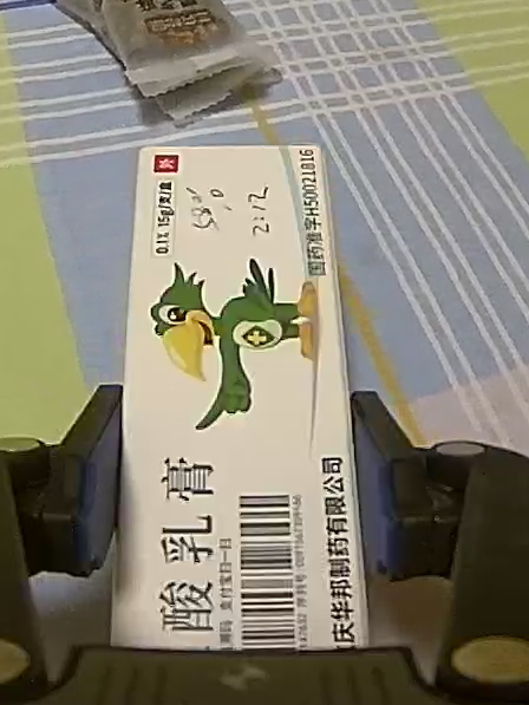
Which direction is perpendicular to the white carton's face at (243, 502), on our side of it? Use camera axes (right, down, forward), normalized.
x=0.05, y=-0.43, z=-0.90
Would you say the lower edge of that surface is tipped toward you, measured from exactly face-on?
yep
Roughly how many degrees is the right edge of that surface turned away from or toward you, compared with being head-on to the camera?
away by 2 degrees
